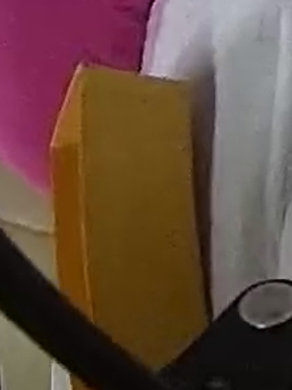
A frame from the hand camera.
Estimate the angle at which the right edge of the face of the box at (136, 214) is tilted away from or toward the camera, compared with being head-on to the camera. 13 degrees away
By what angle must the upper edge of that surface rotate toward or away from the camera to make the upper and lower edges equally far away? turn it 7 degrees toward the camera
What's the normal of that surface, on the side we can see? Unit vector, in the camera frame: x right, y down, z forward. [0.23, -0.15, -0.96]
